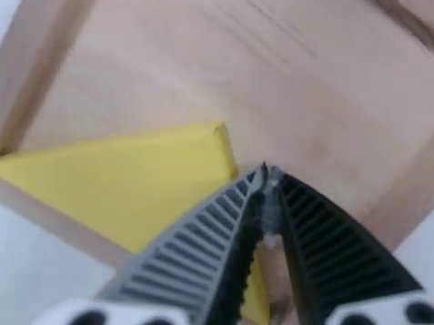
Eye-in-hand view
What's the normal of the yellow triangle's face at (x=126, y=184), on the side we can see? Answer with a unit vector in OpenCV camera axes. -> [-0.18, 0.48, -0.86]
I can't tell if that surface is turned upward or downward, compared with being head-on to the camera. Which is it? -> Down.
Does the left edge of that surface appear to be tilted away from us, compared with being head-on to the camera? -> Yes.
